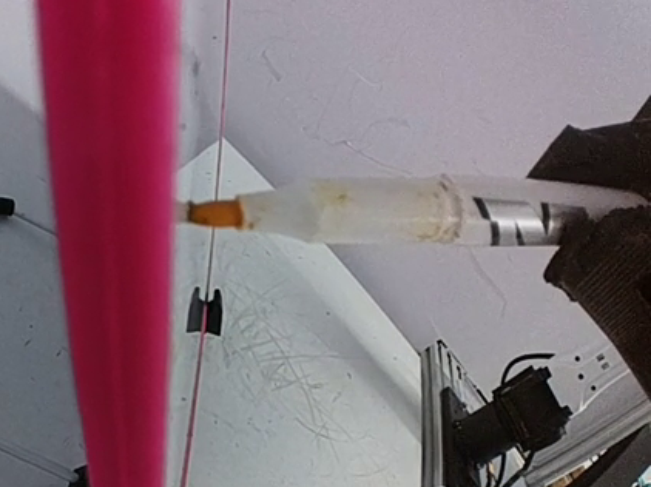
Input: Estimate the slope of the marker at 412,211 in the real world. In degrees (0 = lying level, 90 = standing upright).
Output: 40 degrees
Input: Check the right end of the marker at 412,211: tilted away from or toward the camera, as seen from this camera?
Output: away
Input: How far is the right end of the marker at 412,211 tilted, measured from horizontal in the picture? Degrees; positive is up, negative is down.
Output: 0
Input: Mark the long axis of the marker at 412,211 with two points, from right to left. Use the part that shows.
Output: 647,216 and 179,218
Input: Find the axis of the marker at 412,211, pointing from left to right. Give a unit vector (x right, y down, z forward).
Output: x=0.96, y=-0.04, z=0.29
